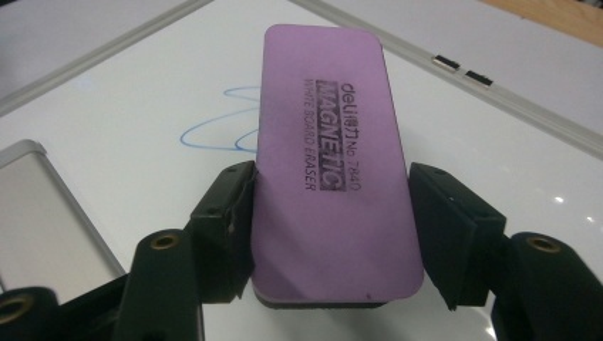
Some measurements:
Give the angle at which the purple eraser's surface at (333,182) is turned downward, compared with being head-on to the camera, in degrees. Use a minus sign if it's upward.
-25
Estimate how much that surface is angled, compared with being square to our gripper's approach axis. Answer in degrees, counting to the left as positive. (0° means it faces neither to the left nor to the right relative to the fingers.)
-3
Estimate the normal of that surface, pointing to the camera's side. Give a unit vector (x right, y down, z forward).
[0.05, -0.45, -0.89]
